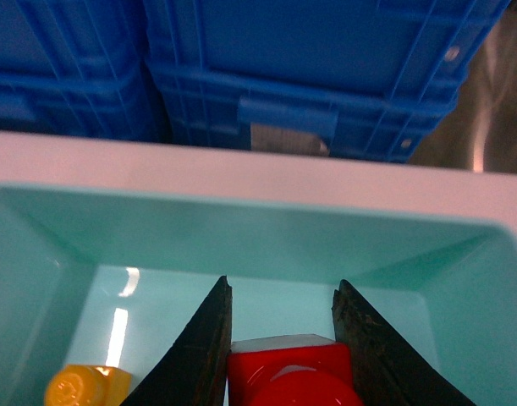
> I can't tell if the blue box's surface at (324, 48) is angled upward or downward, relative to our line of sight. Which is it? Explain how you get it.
Normal (right, down, forward): [-0.16, 0.82, -0.55]
Result: down
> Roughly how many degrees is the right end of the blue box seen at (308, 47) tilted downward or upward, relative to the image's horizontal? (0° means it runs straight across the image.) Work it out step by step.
Ends: right (485, 66); left (146, 31)
Result: 6° down
